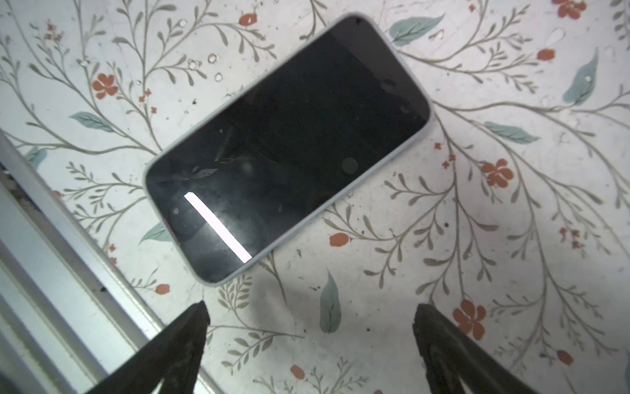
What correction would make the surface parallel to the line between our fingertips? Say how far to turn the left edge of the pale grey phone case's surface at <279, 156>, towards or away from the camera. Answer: turn it towards the camera by 5 degrees
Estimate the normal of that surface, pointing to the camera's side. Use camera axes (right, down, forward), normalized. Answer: (-0.06, 0.00, -1.00)
